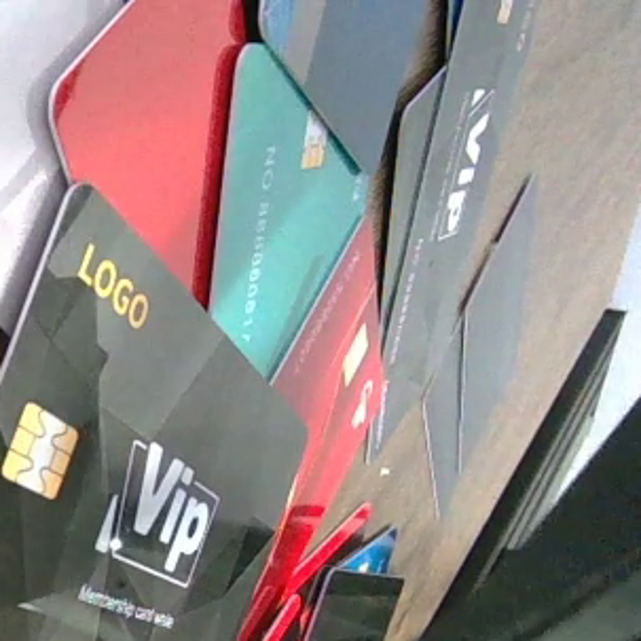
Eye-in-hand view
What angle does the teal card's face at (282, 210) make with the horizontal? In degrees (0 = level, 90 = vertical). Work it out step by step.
Normal (right, down, forward): x=0.92, y=0.20, z=-0.34
Up: x=0.92, y=0.19, z=-0.33
Result: 0 deg
